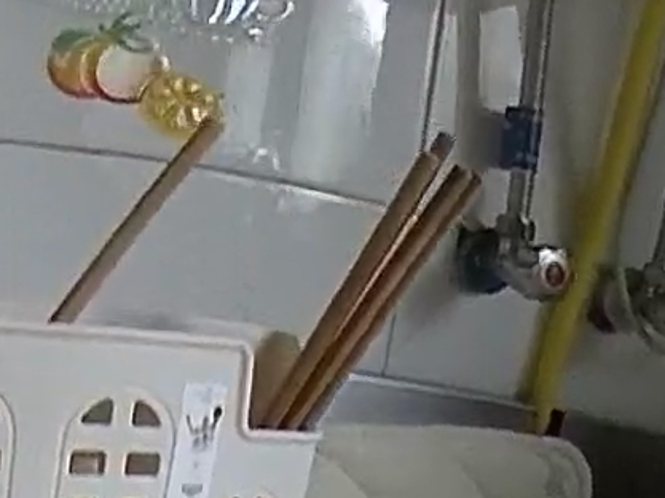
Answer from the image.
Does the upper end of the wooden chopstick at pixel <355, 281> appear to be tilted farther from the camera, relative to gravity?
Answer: No
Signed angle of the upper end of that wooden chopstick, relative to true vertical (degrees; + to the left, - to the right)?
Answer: -21
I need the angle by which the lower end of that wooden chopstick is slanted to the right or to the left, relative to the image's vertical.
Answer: To the left by 32°
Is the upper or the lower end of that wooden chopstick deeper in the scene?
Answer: The lower end
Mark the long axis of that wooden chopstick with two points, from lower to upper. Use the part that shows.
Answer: <262, 431> and <448, 134>
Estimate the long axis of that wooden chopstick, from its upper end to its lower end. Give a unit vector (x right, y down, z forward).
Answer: [-0.49, 0.84, 0.24]
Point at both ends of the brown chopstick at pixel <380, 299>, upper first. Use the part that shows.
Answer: <470, 169> and <289, 432>
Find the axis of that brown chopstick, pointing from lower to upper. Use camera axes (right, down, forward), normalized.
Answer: [0.50, -0.81, -0.31]
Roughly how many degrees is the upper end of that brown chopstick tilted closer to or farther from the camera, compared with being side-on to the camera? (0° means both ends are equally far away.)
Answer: Closer to the camera by 20°
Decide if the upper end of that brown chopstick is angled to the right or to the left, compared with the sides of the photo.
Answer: To the right
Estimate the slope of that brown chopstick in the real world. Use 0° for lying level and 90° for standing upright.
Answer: 62°
